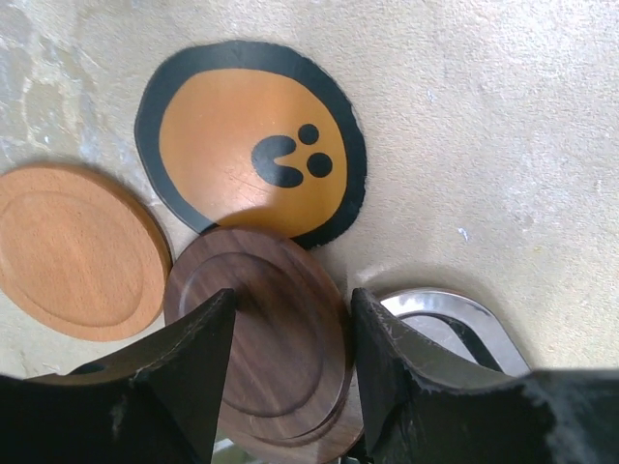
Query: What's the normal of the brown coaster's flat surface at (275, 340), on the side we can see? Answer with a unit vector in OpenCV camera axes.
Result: [-0.34, 0.21, -0.91]
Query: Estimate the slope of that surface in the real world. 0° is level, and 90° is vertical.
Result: 17 deg.
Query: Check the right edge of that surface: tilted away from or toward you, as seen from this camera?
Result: Toward.
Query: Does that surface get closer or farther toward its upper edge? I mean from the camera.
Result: Closer.
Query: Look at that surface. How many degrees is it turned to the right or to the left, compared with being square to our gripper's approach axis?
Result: 24 deg left.
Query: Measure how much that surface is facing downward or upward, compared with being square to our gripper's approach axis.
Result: 34 deg up.
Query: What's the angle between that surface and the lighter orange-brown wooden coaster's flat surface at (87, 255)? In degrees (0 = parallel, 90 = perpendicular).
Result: 16 deg.
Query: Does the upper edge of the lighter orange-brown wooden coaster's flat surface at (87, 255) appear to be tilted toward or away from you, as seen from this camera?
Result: Toward.
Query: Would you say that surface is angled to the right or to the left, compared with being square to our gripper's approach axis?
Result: Left.
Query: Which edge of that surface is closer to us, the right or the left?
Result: Right.
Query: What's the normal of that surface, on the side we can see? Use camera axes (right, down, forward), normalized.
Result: [-0.15, 0.42, -0.89]
